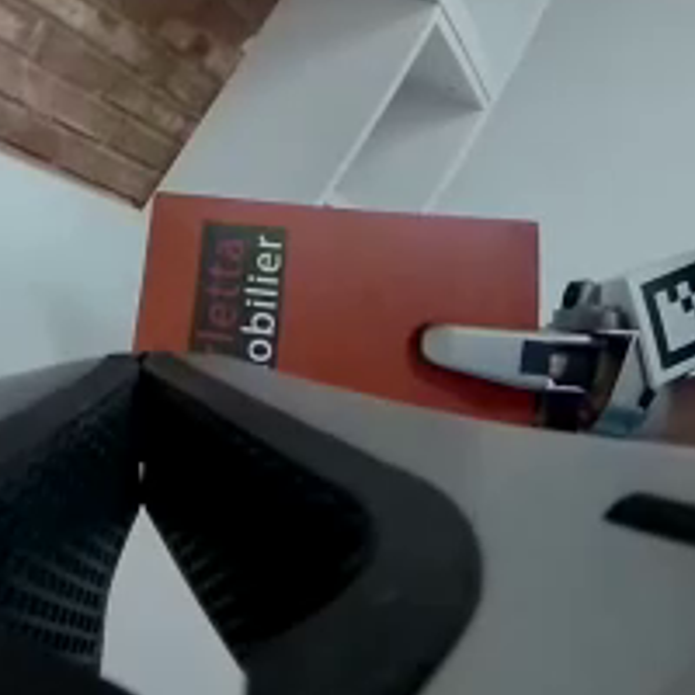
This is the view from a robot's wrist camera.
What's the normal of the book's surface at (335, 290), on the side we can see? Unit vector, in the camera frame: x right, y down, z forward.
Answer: x=0.19, y=0.10, z=-0.98
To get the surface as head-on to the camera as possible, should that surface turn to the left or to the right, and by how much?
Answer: Turn it to the left by 10 deg
